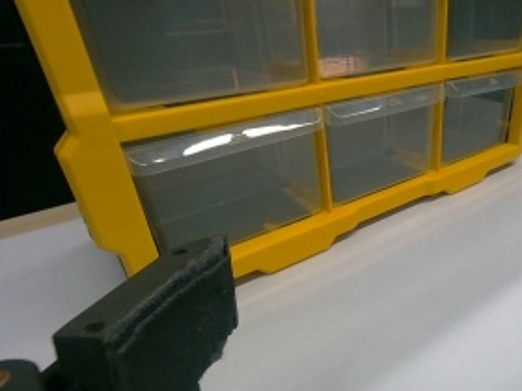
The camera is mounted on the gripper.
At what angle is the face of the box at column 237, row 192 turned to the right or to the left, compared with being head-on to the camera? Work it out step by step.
Normal (right, down, forward): x=0.40, y=0.38, z=-0.84
Result: 22 degrees to the right
